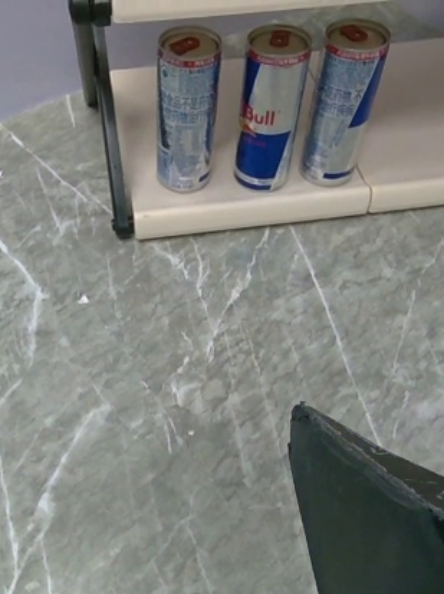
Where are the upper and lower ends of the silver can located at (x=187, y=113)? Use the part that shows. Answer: (x=192, y=26) and (x=182, y=192)
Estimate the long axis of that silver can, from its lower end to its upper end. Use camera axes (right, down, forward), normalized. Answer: x=0.10, y=-0.65, z=-0.75
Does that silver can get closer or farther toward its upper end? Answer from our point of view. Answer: closer
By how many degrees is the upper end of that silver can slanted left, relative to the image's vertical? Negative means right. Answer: -3
